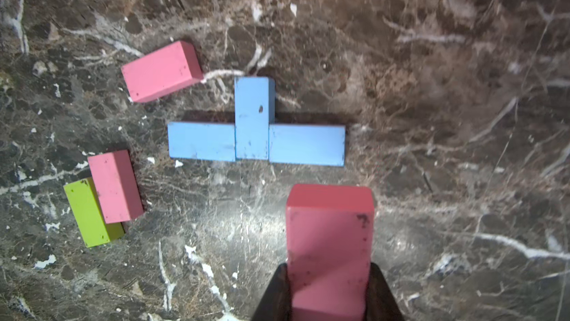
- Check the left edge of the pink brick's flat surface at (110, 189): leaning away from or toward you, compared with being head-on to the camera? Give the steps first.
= Normal (right, down, forward): (-0.28, 0.20, -0.94)
Result: away from me
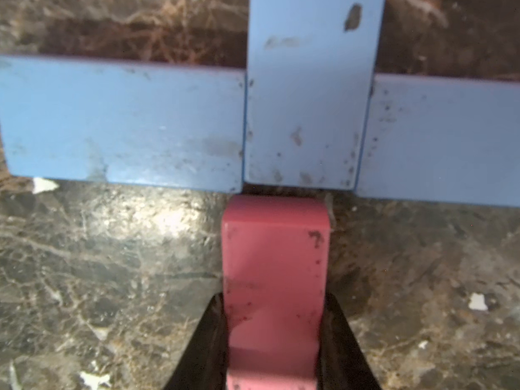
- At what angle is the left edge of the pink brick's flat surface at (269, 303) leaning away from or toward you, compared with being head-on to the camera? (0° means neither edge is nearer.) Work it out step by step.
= Normal (right, down, forward): (-0.06, 0.40, -0.91)
Result: away from me by 2 degrees
